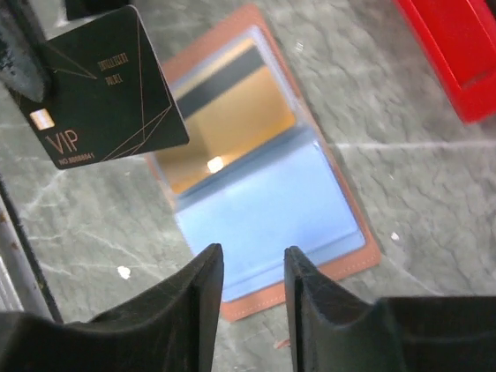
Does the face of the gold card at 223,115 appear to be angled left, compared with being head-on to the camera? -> Yes.
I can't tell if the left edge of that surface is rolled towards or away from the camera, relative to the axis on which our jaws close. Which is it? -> Away from the camera.
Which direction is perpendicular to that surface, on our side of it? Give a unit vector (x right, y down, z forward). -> x=-0.34, y=0.05, z=-0.94
